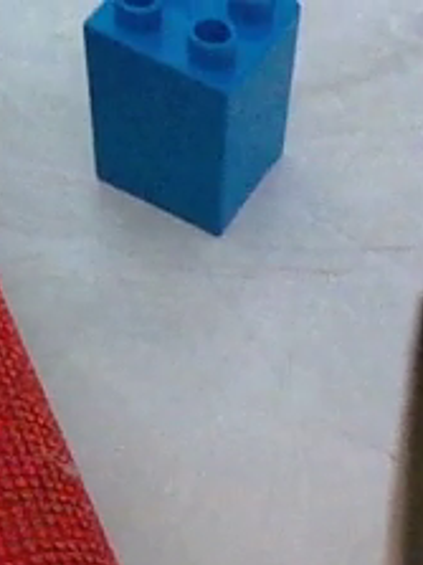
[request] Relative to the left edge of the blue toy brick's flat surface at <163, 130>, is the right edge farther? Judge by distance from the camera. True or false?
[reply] False
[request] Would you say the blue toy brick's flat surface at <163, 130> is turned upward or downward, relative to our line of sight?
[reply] Down
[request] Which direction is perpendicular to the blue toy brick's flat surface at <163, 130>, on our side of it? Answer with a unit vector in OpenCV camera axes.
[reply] x=-0.46, y=0.65, z=-0.60
